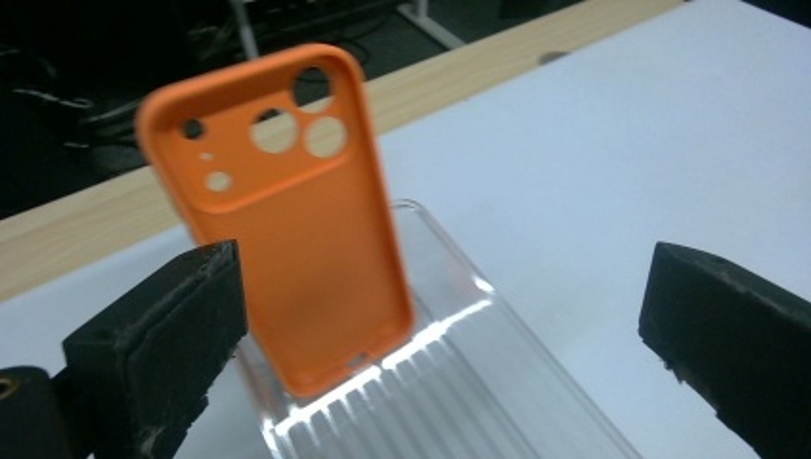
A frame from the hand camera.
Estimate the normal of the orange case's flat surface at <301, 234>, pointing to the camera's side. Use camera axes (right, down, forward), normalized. [0.48, 0.46, -0.75]
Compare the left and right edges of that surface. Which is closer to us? the left edge
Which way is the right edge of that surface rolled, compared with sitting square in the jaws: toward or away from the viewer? away from the viewer
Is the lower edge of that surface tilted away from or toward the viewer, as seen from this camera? away from the viewer
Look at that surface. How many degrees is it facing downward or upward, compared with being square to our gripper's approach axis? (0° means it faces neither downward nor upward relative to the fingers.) 14 deg downward
